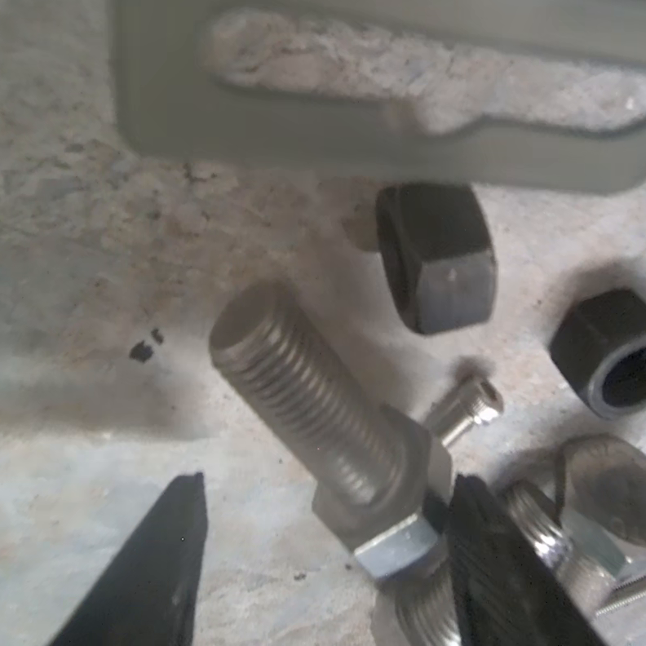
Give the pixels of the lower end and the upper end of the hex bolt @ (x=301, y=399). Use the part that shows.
(x=388, y=494) and (x=221, y=312)
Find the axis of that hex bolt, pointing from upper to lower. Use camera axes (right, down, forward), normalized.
(0.61, 0.65, 0.44)
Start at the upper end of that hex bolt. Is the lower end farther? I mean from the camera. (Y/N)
Y
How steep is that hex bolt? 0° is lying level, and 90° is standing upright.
12°
